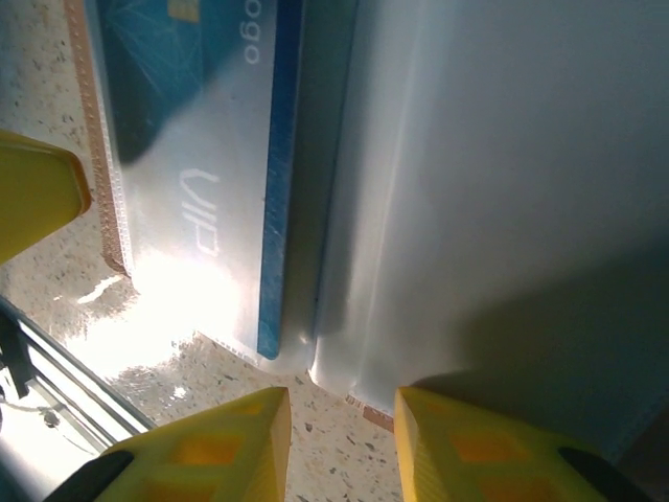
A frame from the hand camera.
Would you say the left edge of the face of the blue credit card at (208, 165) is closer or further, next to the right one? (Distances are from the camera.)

further

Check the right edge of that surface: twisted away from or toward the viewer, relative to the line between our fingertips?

toward the viewer

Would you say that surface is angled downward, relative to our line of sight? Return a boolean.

true

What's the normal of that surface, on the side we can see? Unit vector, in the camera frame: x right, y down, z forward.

x=-0.53, y=0.36, z=-0.77

